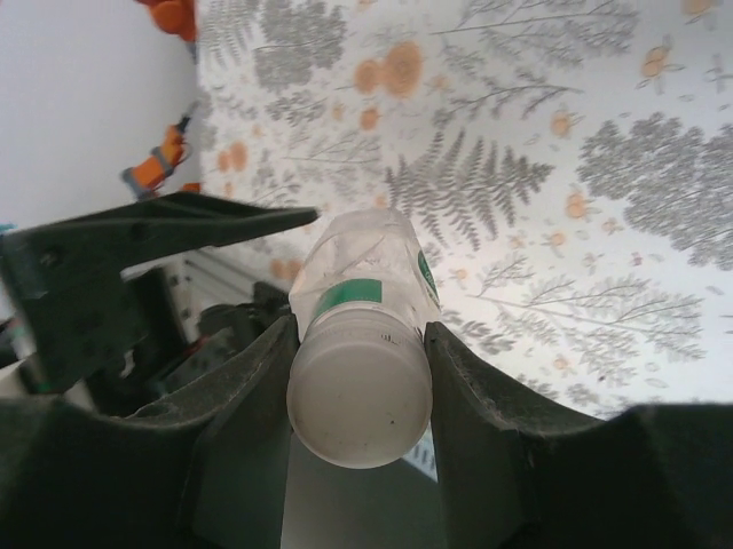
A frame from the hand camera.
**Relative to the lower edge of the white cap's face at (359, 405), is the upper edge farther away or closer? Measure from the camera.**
closer

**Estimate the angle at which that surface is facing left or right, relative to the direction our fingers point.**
1° left

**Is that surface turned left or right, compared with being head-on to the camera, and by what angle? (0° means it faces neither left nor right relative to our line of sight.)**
2° left

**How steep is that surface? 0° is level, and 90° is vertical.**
42°

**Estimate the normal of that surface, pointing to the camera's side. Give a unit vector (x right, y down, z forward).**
[-0.02, 0.21, -0.98]

